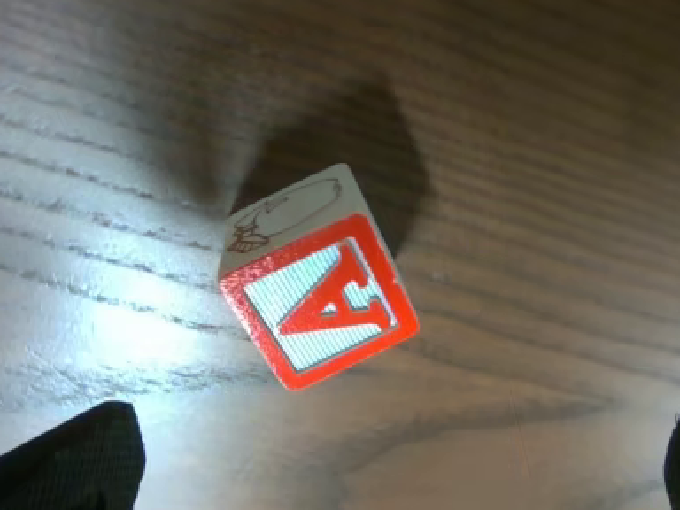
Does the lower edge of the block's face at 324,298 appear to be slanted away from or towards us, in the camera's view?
away from us
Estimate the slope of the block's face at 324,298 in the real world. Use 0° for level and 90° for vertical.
1 degree
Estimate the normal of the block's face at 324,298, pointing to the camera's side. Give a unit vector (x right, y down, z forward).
x=0.10, y=0.42, z=-0.90
